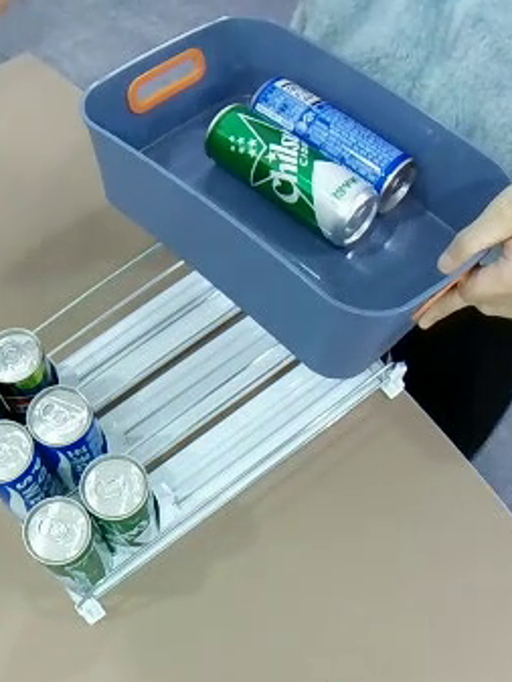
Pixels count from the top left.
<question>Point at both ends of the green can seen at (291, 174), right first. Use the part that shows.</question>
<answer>(368, 229) and (212, 121)</answer>
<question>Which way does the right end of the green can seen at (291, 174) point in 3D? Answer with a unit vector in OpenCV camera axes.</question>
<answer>(0.72, 0.62, -0.31)</answer>
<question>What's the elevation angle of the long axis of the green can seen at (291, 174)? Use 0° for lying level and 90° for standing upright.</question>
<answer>1°</answer>
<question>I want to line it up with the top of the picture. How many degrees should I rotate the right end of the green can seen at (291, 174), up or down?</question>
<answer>turn it up by 35°</answer>
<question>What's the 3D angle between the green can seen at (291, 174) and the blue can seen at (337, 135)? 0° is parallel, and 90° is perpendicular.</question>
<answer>0°</answer>
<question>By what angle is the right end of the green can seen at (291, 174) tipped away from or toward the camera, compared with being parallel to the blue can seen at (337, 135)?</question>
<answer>0°</answer>
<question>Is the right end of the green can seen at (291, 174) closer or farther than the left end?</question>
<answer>closer</answer>
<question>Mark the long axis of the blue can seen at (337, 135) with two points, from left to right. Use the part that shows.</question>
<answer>(260, 86) and (411, 186)</answer>
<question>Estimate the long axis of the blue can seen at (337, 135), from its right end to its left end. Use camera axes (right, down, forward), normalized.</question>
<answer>(-0.72, -0.62, 0.31)</answer>
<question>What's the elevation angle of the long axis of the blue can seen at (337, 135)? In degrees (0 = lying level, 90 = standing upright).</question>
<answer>1°</answer>
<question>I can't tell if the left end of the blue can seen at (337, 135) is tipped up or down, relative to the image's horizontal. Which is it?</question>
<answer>up</answer>
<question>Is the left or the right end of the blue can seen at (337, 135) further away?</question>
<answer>left</answer>
